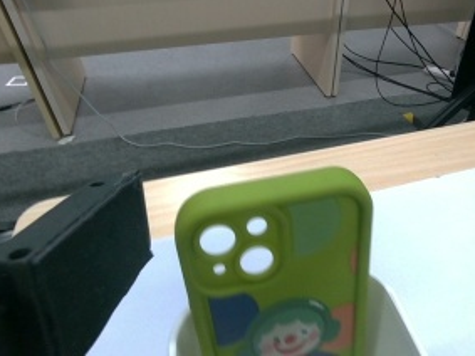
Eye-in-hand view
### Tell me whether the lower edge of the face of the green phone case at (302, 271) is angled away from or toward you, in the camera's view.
away

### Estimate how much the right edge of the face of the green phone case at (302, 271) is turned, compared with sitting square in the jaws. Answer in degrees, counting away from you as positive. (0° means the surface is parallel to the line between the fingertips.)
16

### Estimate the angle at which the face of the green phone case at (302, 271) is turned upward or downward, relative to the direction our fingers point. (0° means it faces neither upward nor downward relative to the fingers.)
7° down

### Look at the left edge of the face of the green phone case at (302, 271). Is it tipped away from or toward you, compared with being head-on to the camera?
toward

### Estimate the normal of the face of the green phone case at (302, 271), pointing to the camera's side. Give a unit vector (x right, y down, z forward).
[0.14, 0.47, -0.87]

